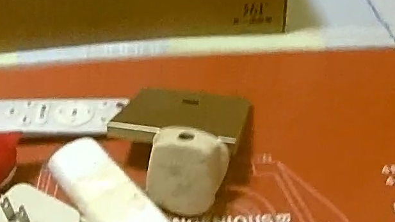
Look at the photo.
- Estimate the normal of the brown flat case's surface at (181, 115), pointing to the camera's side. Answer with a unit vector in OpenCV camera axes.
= (0.09, -0.91, -0.40)
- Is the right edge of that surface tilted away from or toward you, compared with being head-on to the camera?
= away from me
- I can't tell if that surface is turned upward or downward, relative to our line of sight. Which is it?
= upward
